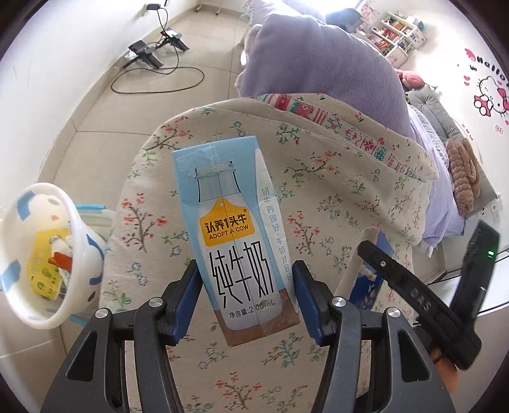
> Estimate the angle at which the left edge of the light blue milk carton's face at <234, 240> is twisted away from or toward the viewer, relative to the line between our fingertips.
6 degrees toward
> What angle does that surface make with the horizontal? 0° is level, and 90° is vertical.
21 degrees
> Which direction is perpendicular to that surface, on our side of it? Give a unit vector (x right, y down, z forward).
(0.14, -0.14, -0.98)
